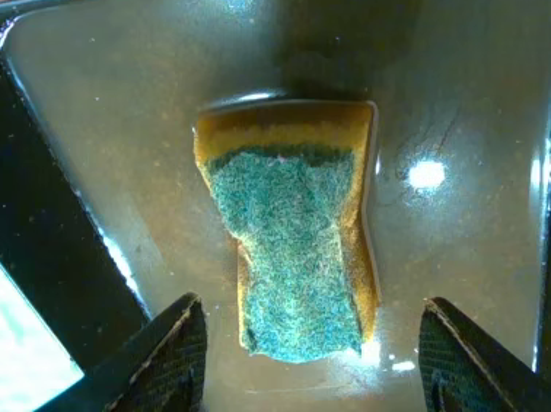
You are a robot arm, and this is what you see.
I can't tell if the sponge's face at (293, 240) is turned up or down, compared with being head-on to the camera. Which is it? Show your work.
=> Normal (right, down, forward): (-0.11, 0.58, -0.80)
Result: down
